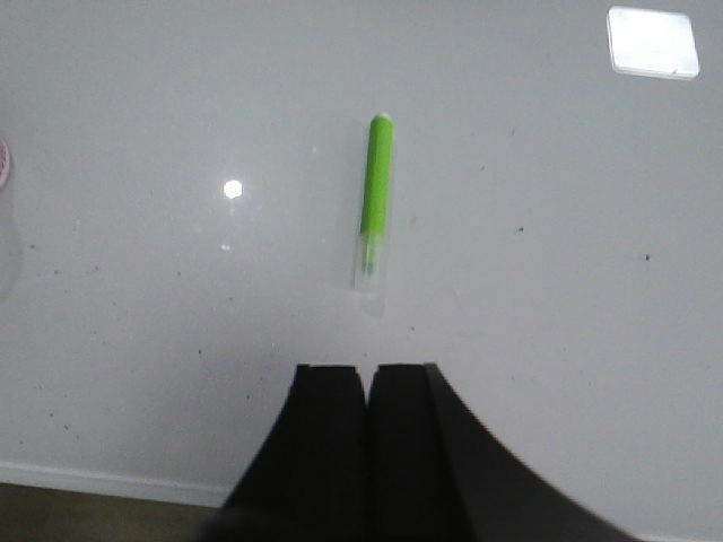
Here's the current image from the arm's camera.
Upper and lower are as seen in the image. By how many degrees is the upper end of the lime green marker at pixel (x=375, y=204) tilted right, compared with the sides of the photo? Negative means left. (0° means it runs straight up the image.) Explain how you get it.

Ends: upper (x=383, y=114); lower (x=367, y=291)
Result: 5

